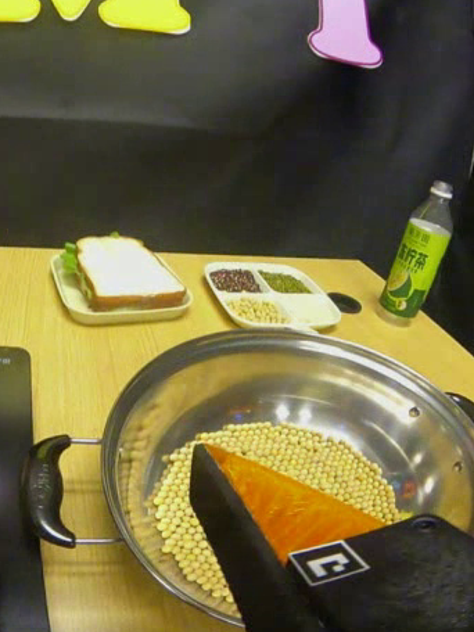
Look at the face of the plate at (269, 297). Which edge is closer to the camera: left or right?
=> the left edge
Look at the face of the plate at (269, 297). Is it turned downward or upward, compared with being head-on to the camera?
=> upward
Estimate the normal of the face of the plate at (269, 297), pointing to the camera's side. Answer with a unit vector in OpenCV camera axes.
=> (0.21, -0.82, -0.53)
